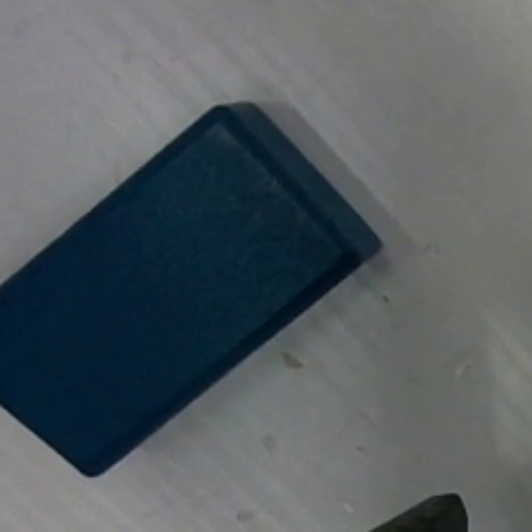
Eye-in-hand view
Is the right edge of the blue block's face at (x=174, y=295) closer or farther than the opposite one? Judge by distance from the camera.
Closer
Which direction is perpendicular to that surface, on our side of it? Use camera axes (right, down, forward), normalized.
x=-0.33, y=0.21, z=-0.92
